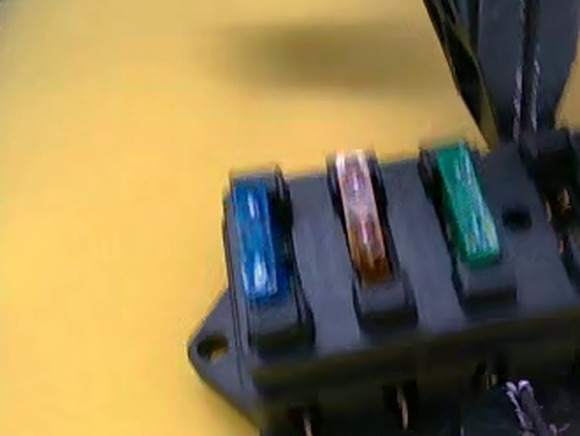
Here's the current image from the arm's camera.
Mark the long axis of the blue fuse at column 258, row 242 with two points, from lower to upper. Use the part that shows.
column 271, row 302 and column 245, row 180
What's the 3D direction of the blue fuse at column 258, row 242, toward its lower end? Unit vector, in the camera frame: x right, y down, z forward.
x=0.17, y=0.74, z=-0.66
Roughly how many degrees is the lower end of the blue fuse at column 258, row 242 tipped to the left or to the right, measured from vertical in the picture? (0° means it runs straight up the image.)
12 deg to the right
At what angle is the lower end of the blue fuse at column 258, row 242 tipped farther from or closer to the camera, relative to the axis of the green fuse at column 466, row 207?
2 deg closer to the camera
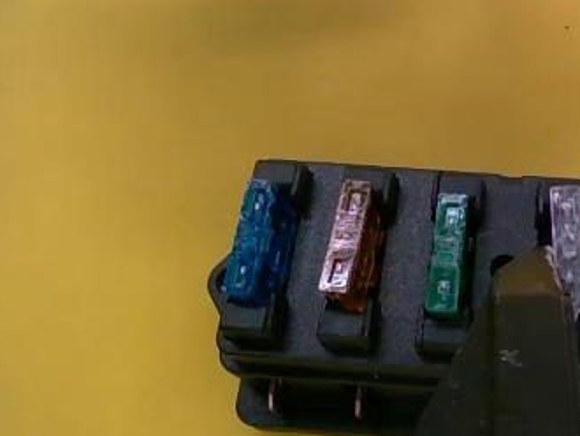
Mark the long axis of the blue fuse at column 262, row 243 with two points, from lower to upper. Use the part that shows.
column 251, row 305 and column 273, row 181
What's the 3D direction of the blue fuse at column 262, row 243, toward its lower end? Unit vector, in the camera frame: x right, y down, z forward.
x=-0.14, y=0.89, z=-0.43
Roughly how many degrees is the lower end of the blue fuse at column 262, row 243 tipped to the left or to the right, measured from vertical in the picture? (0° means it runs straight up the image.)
10 deg to the left
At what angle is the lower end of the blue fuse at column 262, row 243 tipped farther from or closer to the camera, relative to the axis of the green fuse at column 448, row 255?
5 deg closer to the camera
